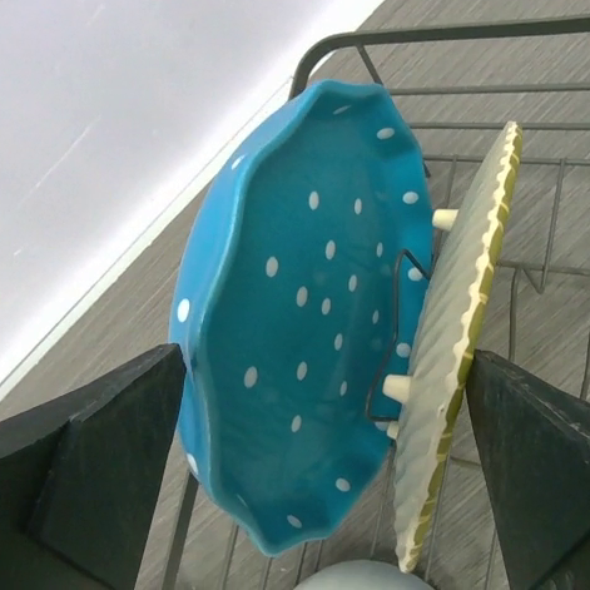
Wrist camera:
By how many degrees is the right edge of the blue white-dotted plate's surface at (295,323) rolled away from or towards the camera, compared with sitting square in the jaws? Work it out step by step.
Normal (right, down, forward): x=0.82, y=0.12, z=-0.56
Line between the fingertips: x=1.00, y=0.00, z=-0.06
Result: 59 degrees away.
